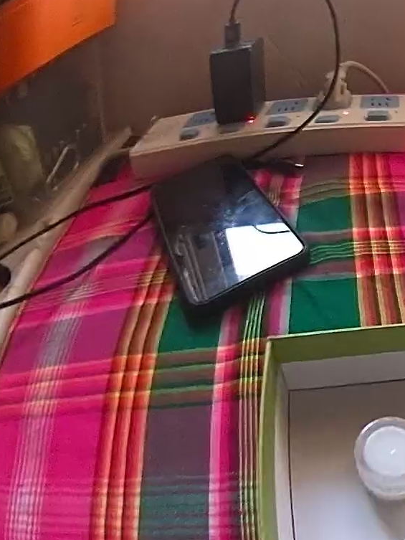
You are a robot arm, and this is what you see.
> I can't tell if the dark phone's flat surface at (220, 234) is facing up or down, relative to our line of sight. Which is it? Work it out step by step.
Normal (right, down, forward): (-0.31, -0.74, -0.60)
Result: up
